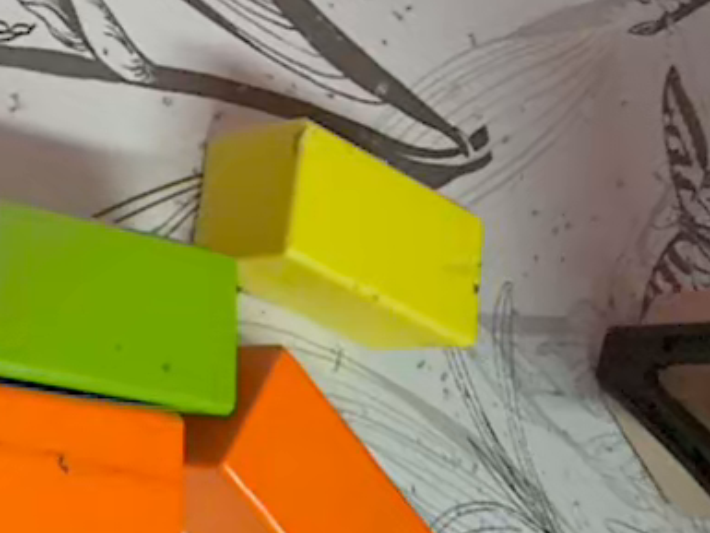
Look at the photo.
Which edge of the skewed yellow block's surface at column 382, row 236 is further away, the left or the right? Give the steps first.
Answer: Normal (right, down, forward): (0.74, -0.07, -0.67)
Result: right
